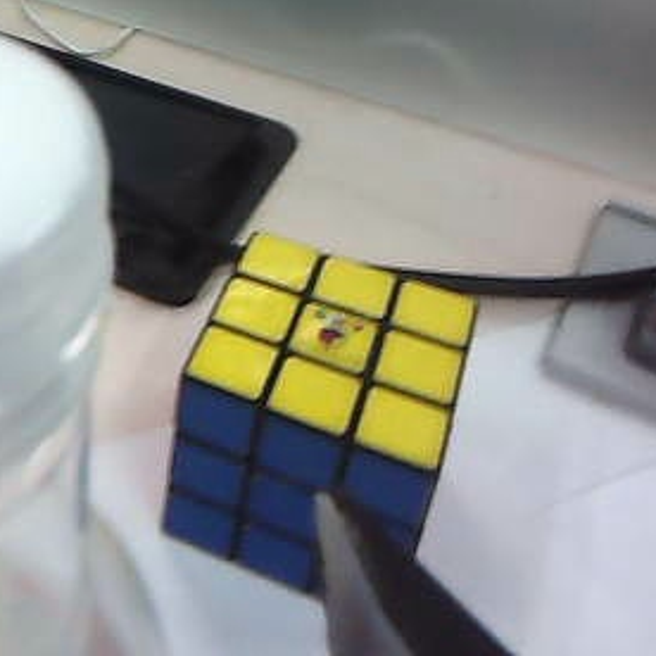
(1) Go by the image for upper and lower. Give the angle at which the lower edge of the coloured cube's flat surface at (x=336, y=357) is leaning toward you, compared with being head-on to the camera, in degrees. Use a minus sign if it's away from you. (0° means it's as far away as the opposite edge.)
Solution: 43
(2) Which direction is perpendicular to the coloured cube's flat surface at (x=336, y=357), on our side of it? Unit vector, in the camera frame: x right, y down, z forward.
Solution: (0.18, -0.69, -0.70)
